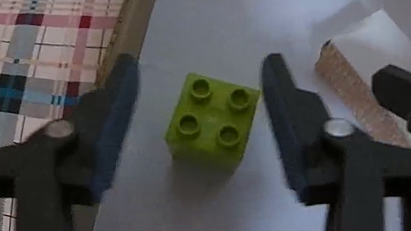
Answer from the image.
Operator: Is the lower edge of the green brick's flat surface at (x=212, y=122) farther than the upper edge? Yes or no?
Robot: no
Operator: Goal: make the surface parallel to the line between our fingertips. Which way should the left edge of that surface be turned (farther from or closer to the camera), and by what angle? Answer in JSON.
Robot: {"turn": "farther", "degrees": 1}
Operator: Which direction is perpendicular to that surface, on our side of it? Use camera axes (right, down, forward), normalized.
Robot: (0.05, -0.26, -0.96)
